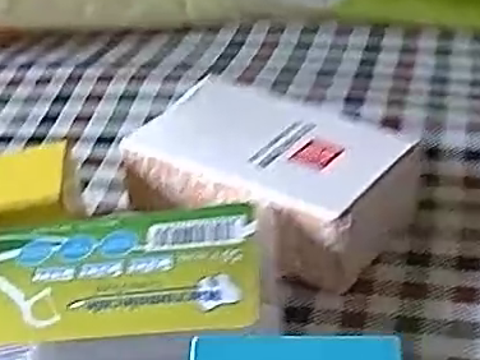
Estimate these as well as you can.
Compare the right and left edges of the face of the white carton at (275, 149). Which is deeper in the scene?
left
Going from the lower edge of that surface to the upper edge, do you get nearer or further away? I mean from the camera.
further away
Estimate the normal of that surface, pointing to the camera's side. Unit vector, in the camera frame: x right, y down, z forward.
[-0.14, -0.79, -0.60]
